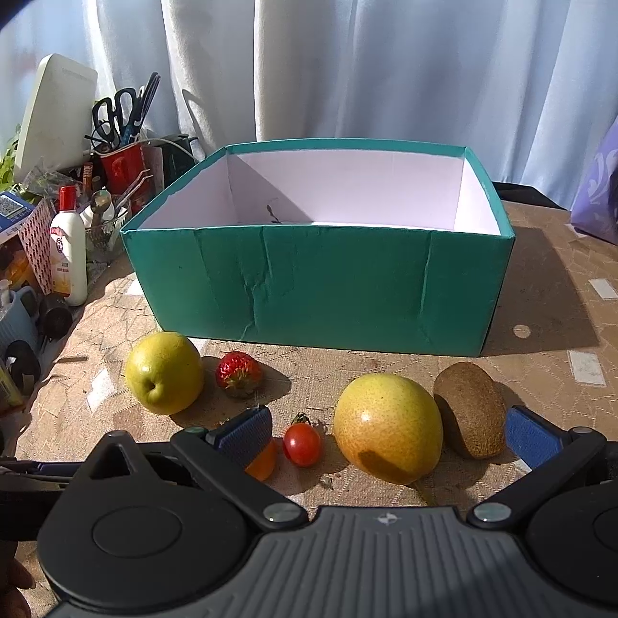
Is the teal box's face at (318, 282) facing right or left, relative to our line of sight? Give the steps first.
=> Normal (right, down, forward): [-0.19, 0.67, -0.72]
Result: Left.
